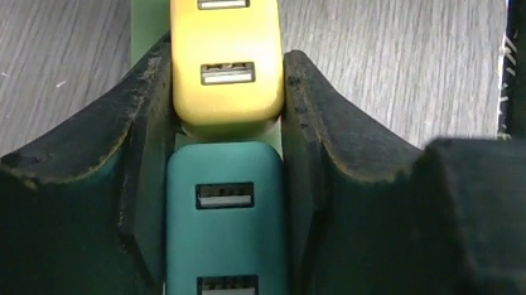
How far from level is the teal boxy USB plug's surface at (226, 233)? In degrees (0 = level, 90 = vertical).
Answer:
4°
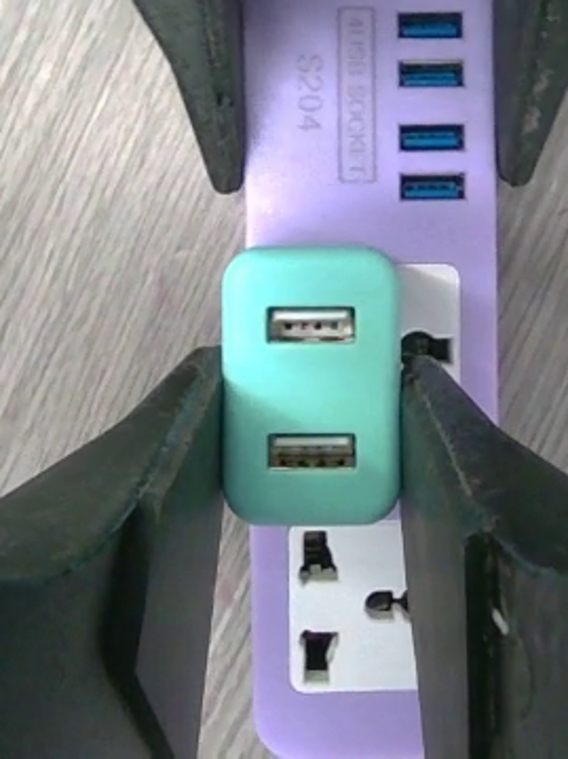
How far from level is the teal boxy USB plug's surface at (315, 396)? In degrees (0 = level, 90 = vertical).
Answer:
5°
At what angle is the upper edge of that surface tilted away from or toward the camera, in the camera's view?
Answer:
8° toward
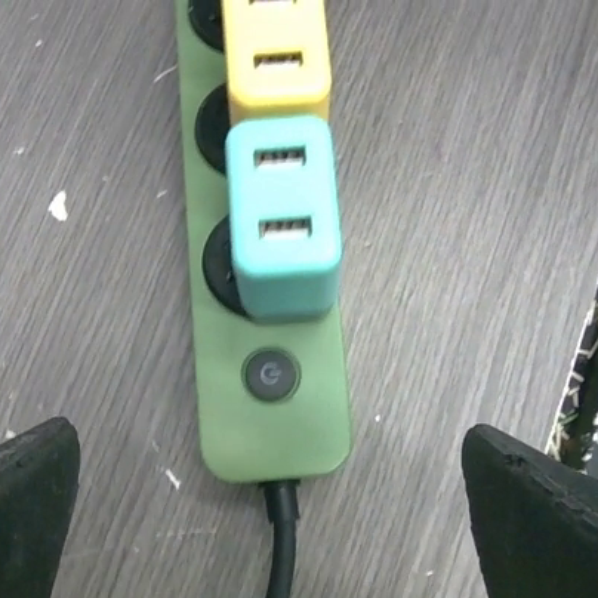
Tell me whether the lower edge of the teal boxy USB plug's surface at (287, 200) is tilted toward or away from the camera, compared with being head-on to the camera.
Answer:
Toward
